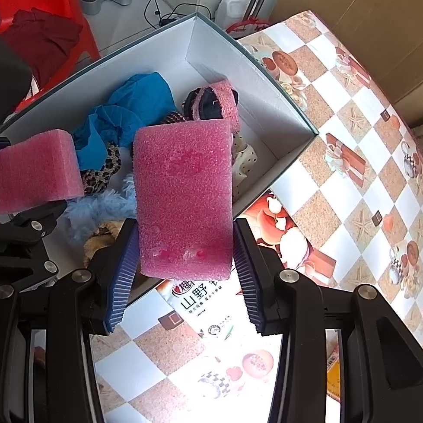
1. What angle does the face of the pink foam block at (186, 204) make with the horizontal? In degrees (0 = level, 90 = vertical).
23°
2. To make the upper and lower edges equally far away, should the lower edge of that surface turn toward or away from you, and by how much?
Turn it toward me by 5°
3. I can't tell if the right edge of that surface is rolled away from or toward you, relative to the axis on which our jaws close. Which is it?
Toward
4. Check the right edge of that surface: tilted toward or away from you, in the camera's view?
Toward
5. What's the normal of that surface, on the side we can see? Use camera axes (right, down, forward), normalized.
(-0.11, 0.11, -0.99)
